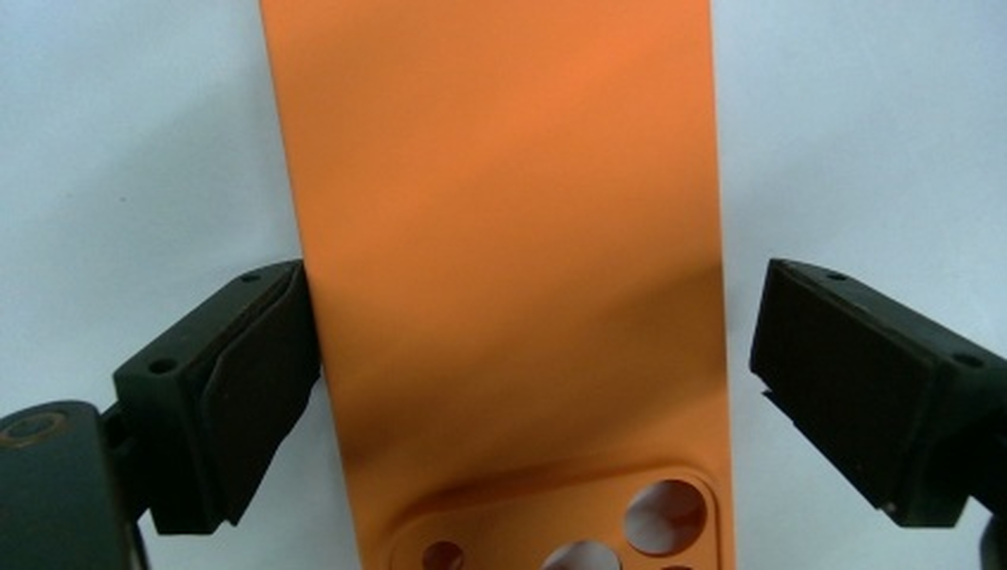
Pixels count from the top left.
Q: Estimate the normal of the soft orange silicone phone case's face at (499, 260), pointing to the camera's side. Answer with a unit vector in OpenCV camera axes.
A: x=0.12, y=0.16, z=-0.98
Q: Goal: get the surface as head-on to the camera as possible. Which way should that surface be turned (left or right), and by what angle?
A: turn it left by 6°
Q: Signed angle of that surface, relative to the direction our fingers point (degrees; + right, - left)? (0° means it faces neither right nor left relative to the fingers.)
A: 7
